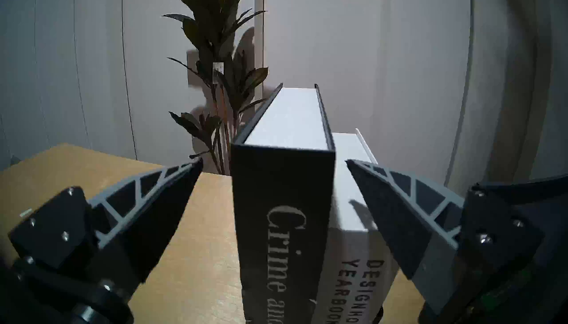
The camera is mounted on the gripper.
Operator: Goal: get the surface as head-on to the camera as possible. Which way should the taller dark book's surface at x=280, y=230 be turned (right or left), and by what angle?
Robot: turn it 8 degrees right
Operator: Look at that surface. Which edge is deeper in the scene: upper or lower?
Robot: lower
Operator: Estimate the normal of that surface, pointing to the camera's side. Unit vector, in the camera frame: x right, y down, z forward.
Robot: [-0.09, 0.47, -0.88]
